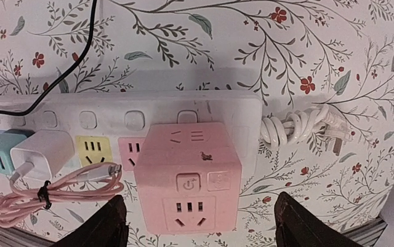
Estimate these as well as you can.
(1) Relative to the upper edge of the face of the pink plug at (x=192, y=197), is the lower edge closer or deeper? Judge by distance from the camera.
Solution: Deeper
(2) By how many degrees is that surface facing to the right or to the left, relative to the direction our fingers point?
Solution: To the right by 3°
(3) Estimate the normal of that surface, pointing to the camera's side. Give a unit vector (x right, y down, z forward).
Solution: [0.04, 0.34, -0.94]
